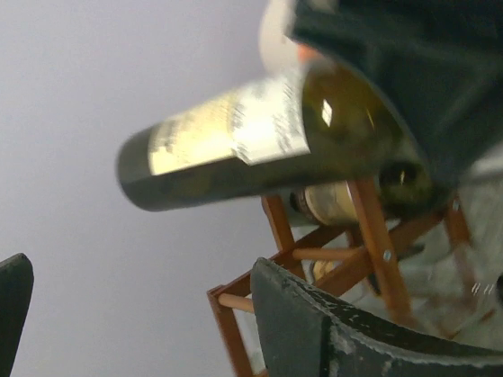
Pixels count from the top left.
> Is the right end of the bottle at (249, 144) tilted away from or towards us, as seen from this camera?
towards
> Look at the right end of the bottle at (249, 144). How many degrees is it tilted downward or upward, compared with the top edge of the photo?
16 degrees up
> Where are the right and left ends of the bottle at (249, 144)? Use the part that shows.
(405, 100) and (118, 180)
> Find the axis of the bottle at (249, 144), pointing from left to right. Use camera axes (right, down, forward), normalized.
(0.83, -0.15, -0.54)
